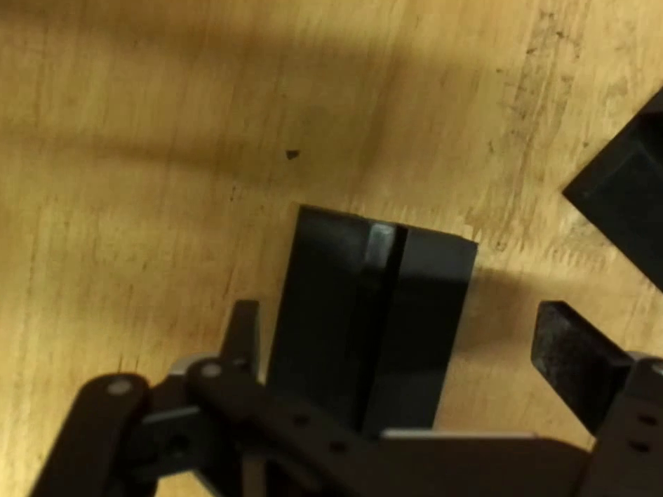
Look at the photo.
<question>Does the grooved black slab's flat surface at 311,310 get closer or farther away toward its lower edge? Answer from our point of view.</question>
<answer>farther away</answer>
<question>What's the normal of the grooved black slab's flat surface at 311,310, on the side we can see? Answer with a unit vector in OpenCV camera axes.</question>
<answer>[0.02, 0.12, -0.99]</answer>
